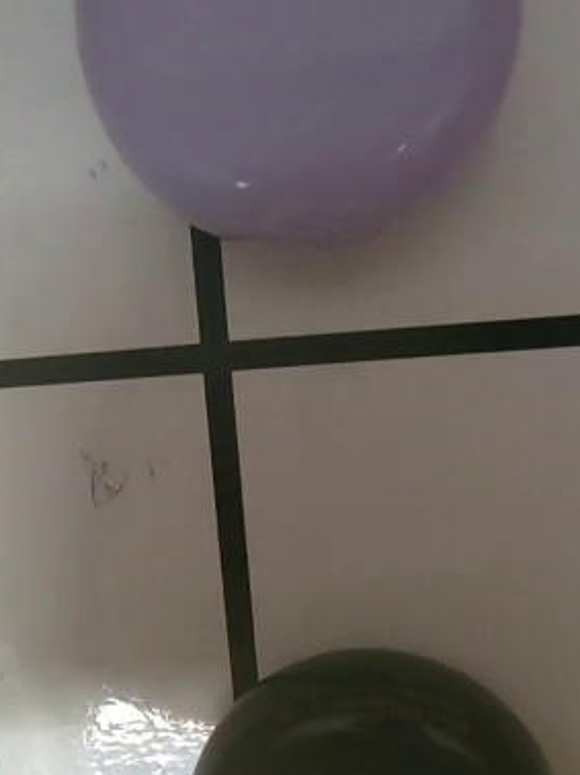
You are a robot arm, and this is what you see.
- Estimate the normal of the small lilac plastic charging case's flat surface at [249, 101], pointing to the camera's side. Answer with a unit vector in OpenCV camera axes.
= x=-0.11, y=0.09, z=-0.99
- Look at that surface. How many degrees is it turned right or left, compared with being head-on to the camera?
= 9 degrees left
